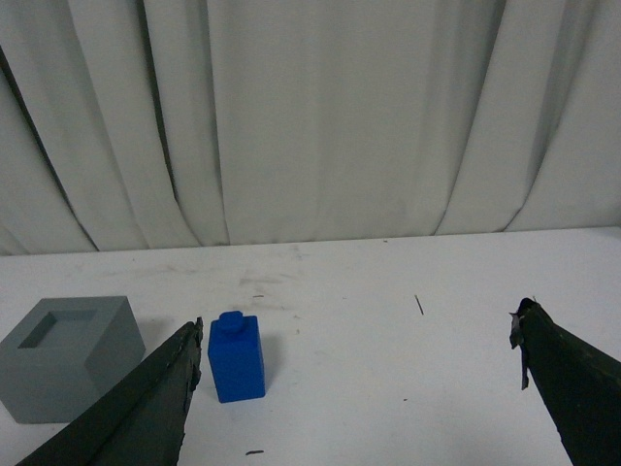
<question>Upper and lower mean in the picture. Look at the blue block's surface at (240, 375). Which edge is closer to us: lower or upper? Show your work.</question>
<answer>Normal (right, down, forward): [0.17, 0.53, -0.83]
Result: Upper</answer>
